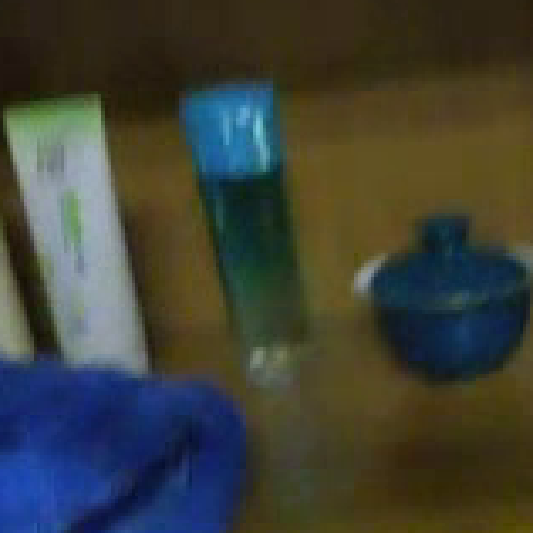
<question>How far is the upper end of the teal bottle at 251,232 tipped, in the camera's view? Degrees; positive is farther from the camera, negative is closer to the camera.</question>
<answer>-20</answer>
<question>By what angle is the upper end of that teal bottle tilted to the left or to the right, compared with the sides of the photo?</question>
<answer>To the left by 11°</answer>
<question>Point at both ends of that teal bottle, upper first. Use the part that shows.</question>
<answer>223,84 and 280,381</answer>
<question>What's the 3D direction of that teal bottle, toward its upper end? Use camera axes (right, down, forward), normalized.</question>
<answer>(-0.16, -0.91, -0.37)</answer>
